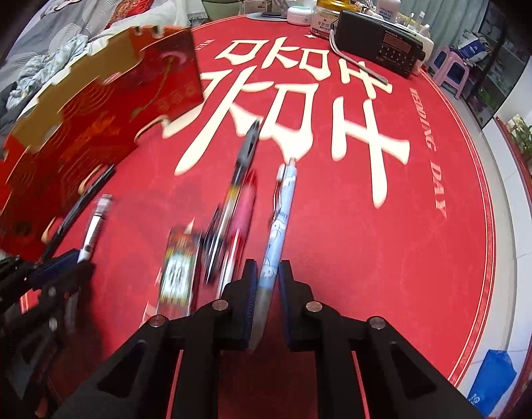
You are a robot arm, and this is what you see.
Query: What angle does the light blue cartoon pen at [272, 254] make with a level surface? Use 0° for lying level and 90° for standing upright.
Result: 2°.
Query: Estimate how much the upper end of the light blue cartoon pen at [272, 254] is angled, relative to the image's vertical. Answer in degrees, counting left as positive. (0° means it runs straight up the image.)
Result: -11
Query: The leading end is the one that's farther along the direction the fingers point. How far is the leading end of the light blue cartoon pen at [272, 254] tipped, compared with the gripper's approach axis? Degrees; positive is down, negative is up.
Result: -54
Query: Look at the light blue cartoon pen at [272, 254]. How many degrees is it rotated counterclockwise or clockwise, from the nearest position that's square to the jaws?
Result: 13° clockwise.
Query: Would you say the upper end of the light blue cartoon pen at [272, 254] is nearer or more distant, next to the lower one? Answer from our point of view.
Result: More distant.
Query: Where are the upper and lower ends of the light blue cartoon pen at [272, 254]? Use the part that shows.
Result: [290, 157] and [253, 350]
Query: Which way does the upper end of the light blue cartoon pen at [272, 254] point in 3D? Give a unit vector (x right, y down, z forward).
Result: x=0.19, y=-0.91, z=0.37
